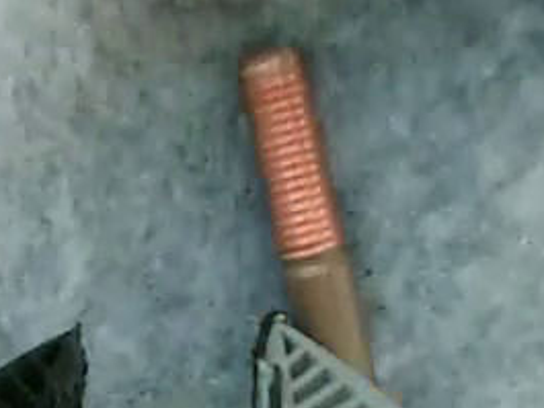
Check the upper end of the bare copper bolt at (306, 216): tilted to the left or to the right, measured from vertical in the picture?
To the left.
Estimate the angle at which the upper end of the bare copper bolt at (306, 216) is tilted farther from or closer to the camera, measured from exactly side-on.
11° closer to the camera.
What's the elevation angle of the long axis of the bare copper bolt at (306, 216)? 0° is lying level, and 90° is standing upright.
0°.
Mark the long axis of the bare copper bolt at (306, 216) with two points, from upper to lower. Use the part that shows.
(267, 50) and (346, 386)
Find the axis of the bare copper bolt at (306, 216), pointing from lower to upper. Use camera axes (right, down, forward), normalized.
[-0.23, -0.96, -0.17]
